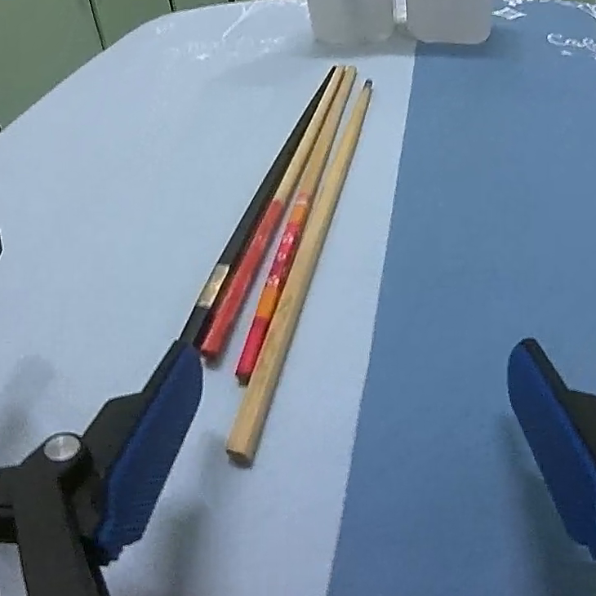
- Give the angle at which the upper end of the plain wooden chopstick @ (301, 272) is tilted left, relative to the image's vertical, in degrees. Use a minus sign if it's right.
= -19
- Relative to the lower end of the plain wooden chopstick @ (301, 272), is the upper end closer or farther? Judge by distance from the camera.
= Farther
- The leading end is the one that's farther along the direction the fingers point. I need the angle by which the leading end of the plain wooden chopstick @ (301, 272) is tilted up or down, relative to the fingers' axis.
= Up by 25 degrees
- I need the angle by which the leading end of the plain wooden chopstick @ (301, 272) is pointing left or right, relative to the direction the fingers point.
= Right by 11 degrees
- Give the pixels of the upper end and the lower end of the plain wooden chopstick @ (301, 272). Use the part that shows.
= (370, 81) and (237, 463)
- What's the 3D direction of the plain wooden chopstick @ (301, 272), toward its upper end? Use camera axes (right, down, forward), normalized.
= x=0.25, y=-0.73, z=0.63
